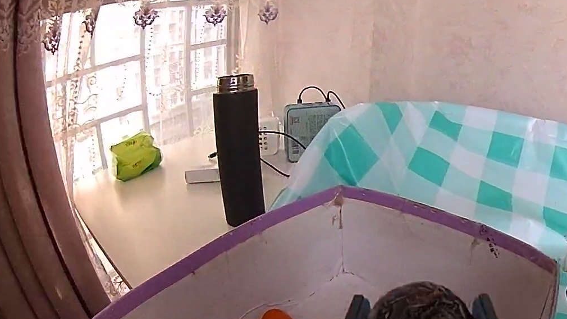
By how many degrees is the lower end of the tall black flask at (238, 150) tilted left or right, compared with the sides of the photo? Right by 4°.
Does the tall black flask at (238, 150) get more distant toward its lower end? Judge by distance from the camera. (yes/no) Yes.
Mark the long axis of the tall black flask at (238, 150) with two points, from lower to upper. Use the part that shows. (246, 225) and (235, 74)
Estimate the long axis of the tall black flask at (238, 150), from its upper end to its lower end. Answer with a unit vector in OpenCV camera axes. [0.05, 0.95, 0.30]
